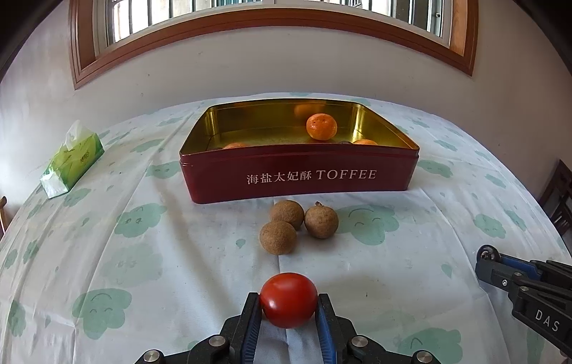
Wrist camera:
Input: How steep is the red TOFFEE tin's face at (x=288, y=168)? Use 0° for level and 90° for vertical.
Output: 87 degrees
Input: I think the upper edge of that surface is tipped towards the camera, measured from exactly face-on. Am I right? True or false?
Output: true
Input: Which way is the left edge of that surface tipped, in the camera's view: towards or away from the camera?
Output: towards the camera
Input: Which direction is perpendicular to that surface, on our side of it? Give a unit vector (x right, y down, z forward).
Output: [0.13, 0.52, -0.84]
